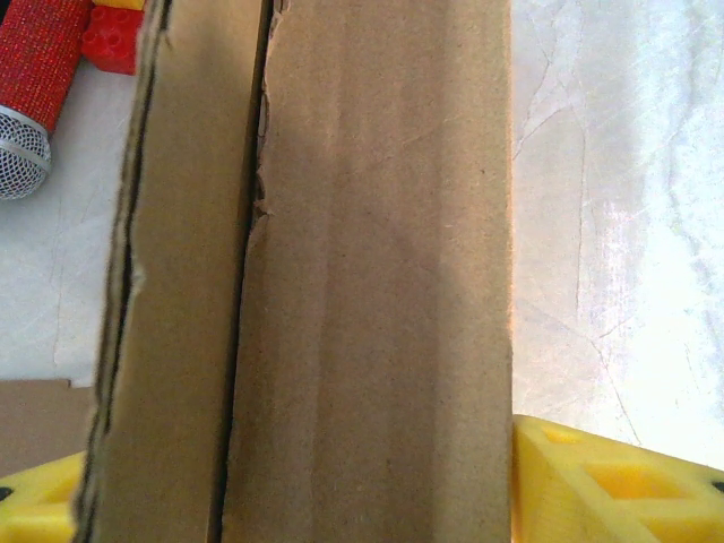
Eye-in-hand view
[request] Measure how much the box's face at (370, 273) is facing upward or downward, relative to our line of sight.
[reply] up by 8 degrees
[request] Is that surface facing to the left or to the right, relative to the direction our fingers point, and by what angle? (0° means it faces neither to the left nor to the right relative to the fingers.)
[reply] left by 5 degrees
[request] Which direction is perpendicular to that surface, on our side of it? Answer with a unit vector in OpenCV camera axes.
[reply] (-0.06, -0.14, -0.99)
